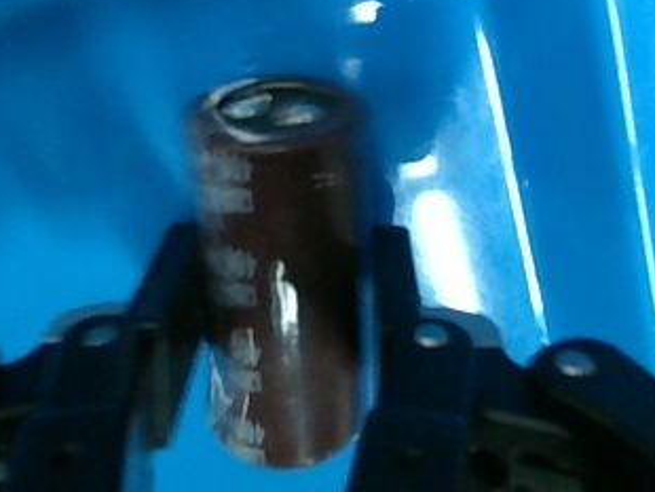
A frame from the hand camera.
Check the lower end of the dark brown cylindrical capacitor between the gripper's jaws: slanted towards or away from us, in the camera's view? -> Away.
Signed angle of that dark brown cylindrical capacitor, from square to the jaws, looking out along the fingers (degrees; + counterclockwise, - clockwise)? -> 1
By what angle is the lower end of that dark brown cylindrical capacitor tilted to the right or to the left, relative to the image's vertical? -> 3° right.
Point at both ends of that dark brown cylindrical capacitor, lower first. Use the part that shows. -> (x=288, y=466) and (x=269, y=80)
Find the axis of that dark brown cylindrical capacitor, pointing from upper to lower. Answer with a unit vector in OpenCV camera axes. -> [0.03, 0.88, 0.47]
